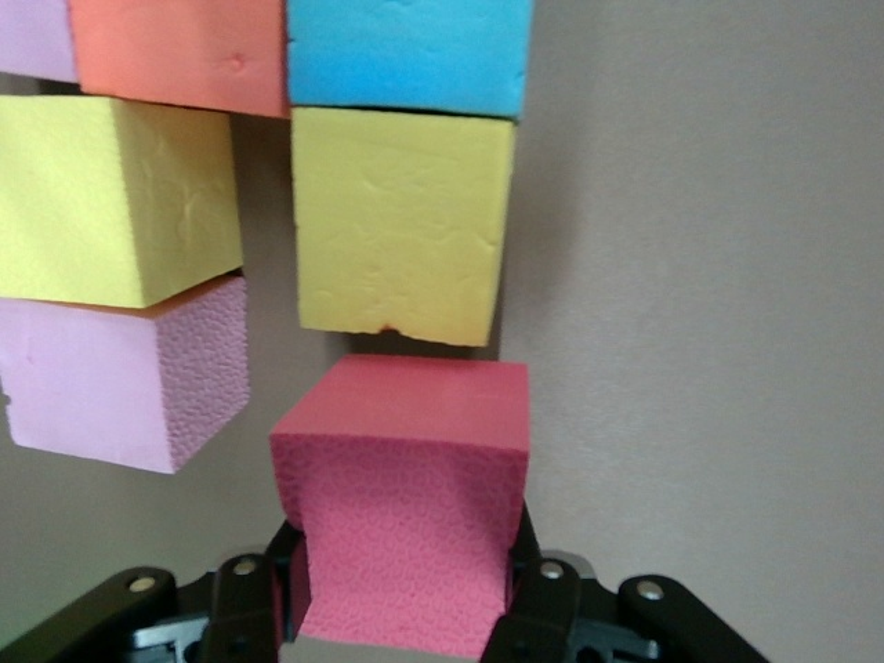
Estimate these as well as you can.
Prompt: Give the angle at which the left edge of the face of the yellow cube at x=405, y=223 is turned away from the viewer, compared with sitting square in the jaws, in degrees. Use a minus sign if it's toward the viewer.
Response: 8

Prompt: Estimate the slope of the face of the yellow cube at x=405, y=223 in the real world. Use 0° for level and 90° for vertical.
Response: 2°

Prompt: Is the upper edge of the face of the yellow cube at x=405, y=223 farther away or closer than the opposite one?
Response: Closer

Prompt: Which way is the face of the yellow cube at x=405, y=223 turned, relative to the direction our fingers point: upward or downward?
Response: Down

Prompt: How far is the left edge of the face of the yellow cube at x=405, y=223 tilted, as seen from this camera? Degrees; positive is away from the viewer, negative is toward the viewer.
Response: 12

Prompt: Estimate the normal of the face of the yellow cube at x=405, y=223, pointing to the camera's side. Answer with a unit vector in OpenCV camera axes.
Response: (-0.14, 0.36, -0.92)

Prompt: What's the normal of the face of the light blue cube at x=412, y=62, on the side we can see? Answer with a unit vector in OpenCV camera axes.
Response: (-0.13, 0.34, -0.93)

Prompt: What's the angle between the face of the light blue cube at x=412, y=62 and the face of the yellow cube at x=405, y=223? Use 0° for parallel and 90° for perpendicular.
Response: 1°

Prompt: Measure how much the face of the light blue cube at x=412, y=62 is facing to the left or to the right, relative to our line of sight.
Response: 10° left

